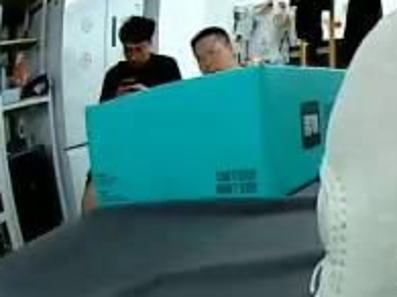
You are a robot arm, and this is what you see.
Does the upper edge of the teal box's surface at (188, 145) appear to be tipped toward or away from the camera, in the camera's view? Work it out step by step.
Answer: Normal (right, down, forward): (-0.62, 0.17, -0.77)
Result: Toward.
